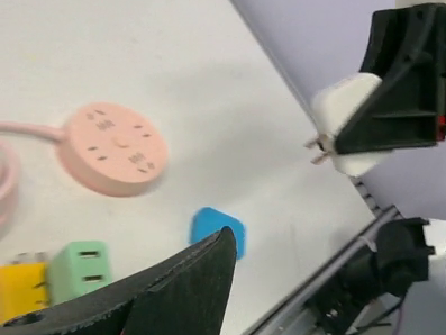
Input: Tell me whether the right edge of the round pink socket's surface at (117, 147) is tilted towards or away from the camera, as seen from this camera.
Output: away
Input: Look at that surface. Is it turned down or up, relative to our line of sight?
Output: up
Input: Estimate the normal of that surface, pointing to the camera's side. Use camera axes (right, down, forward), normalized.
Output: [0.56, -0.52, -0.65]
